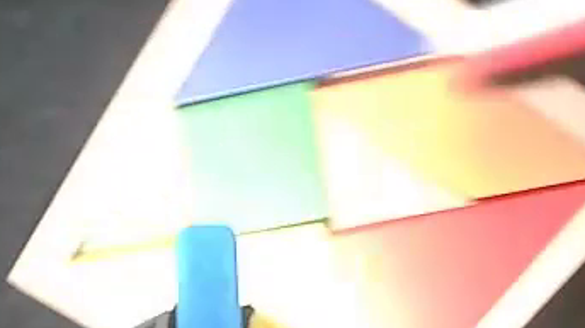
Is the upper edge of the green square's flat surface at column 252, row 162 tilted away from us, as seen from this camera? nope
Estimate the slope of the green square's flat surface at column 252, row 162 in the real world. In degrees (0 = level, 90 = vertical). 2°
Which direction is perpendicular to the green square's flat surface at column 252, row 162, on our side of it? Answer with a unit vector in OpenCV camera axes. x=-0.01, y=0.26, z=-0.96
